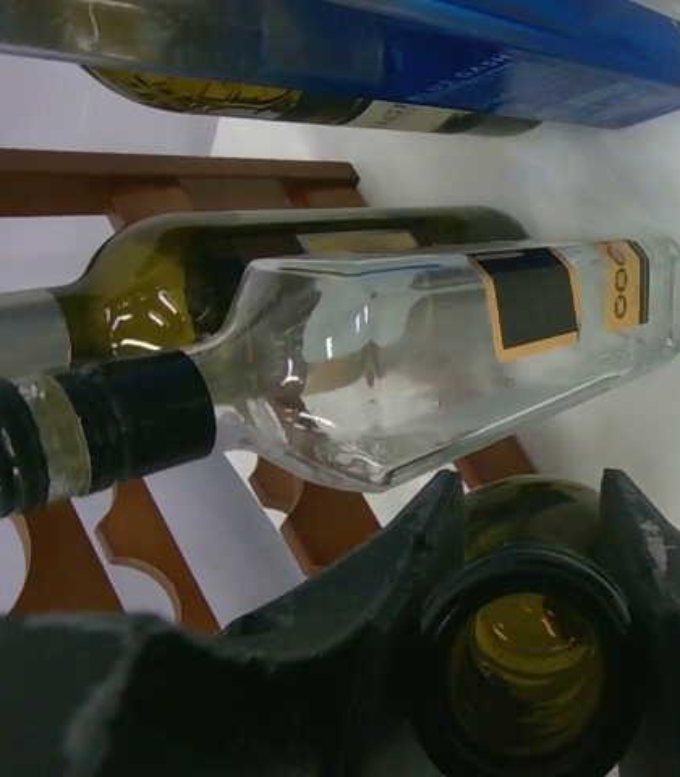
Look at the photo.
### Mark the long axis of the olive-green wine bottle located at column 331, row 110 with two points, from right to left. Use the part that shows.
column 537, row 130 and column 88, row 86

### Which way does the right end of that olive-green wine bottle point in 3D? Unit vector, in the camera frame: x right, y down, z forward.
(0.80, -0.22, 0.56)

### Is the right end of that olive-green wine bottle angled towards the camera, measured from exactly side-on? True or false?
False.

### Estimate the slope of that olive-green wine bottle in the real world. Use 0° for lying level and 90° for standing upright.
89 degrees.

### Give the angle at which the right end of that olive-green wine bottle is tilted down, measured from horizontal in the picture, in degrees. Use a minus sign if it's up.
6

